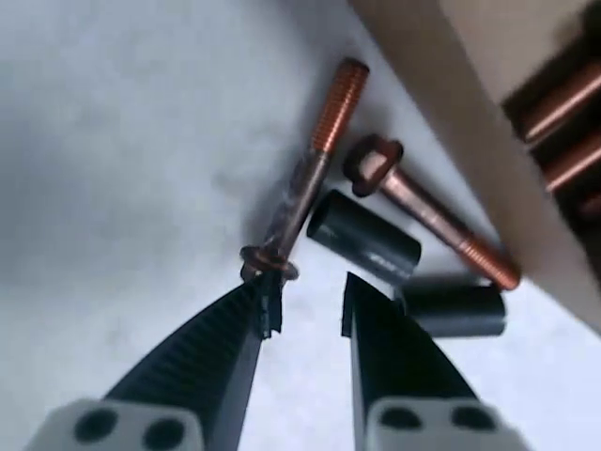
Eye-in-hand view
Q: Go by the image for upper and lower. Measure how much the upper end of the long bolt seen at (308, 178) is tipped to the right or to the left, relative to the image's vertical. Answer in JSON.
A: {"direction": "right", "degrees": 24}
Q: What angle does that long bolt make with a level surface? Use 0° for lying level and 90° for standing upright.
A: 2°
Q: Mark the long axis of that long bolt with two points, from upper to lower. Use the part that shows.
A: (360, 61) and (259, 286)
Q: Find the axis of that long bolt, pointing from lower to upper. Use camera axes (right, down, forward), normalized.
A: [0.40, -0.89, -0.22]
